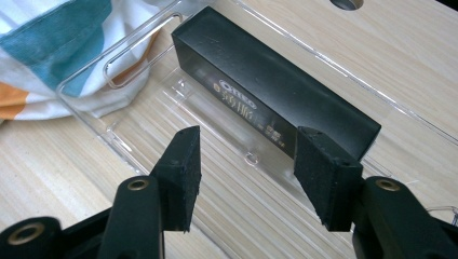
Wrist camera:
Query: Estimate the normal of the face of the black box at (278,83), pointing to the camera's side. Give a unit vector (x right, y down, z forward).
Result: (0.02, -0.35, -0.94)
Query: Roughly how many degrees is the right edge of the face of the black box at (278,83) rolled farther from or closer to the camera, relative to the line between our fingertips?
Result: farther by 1 deg
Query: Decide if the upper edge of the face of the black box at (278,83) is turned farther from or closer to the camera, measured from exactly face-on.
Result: farther
